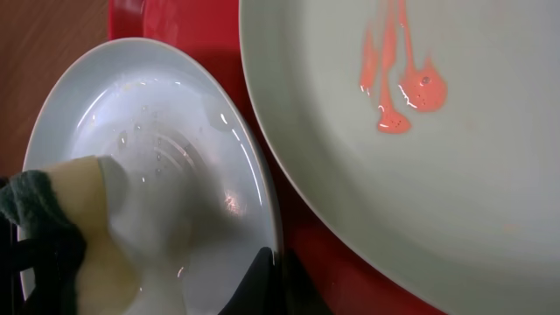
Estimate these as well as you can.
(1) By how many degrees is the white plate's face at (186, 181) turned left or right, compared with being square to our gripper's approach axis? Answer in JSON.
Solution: {"direction": "left", "degrees": 30}
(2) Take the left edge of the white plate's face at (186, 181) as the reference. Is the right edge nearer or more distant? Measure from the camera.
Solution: Nearer
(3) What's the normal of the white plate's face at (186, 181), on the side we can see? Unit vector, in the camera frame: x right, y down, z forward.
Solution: (-0.45, -0.01, -0.89)
